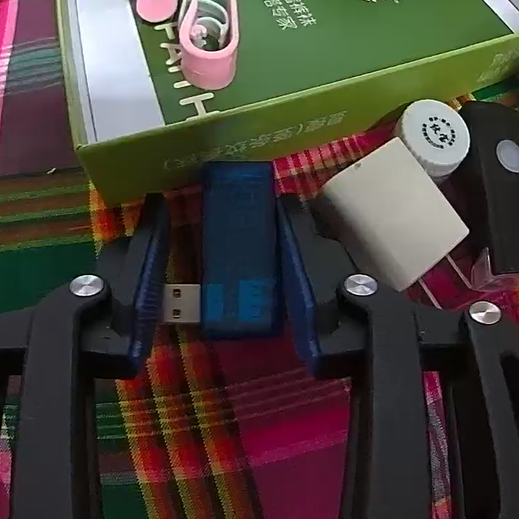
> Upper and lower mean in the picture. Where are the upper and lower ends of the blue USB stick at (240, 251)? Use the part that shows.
(242, 162) and (237, 340)
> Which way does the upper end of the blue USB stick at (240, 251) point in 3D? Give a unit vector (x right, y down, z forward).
(0.00, -0.97, 0.23)
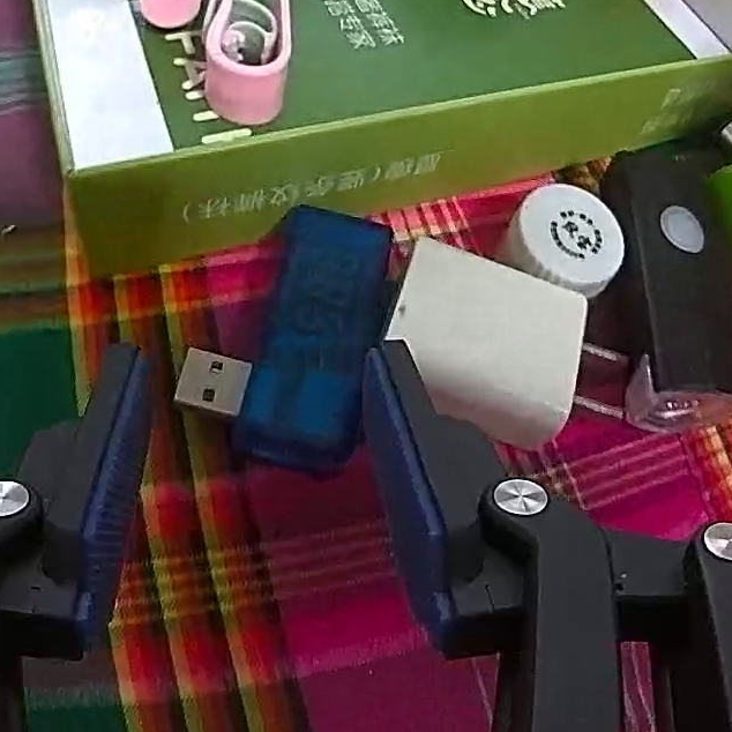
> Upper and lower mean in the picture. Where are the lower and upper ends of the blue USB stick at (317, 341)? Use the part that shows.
(285, 467) and (346, 215)
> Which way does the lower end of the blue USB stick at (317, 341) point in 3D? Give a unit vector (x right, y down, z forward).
(-0.17, 0.90, -0.40)
